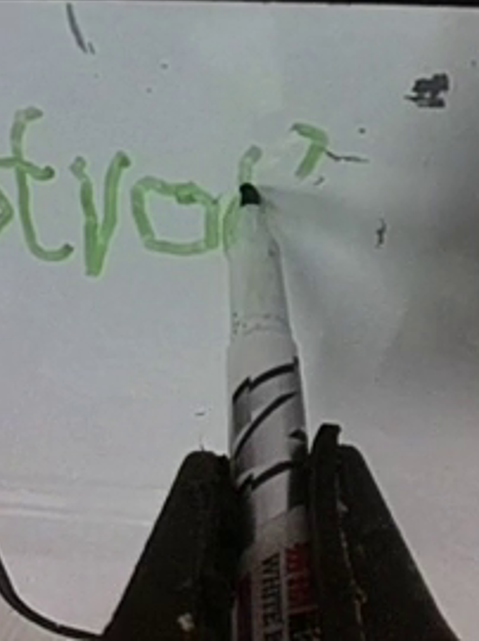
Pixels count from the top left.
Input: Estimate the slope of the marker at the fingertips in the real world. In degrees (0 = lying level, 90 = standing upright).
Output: 30°.
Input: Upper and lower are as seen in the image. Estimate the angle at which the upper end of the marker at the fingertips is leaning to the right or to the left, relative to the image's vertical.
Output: Left by 5°.
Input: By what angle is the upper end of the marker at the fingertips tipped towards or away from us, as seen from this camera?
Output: Away by 48°.
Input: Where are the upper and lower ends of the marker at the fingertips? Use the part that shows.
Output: x=248, y=183 and x=285, y=639
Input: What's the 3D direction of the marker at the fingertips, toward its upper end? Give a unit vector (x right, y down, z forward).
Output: (-0.03, -0.64, 0.77)
